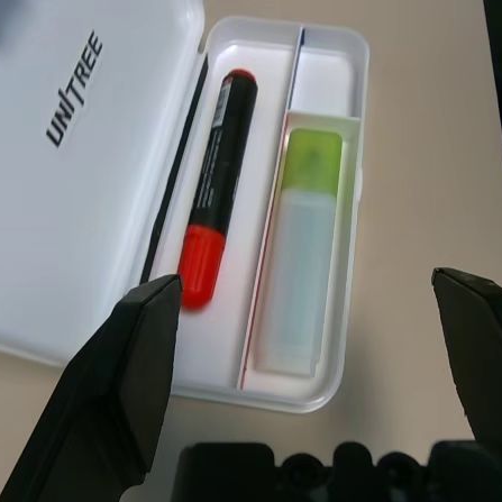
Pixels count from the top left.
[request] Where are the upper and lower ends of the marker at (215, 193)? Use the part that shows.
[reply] (242, 70) and (190, 309)
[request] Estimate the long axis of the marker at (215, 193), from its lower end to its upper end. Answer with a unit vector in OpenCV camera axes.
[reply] (0.15, -0.88, 0.44)
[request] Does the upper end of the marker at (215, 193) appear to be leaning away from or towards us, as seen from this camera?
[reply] away
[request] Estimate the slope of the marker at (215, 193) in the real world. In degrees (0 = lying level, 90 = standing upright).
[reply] 1 degree
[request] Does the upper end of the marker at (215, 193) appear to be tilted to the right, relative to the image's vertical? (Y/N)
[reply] Y
